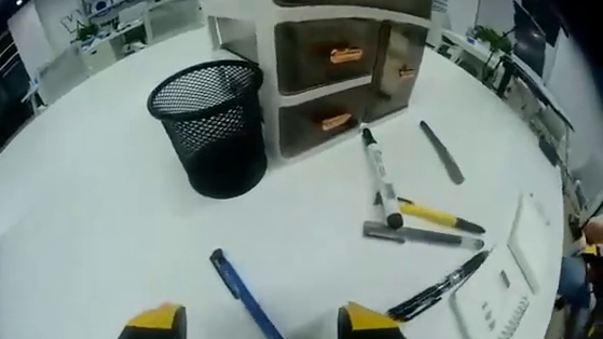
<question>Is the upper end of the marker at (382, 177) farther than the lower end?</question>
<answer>yes</answer>
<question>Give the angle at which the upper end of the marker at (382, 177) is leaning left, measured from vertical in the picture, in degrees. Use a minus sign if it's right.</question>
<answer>18</answer>
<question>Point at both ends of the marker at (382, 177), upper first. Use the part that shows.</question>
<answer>(364, 128) and (397, 228)</answer>
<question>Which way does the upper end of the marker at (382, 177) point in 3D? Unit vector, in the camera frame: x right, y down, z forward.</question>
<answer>[0.01, -0.66, 0.75]</answer>
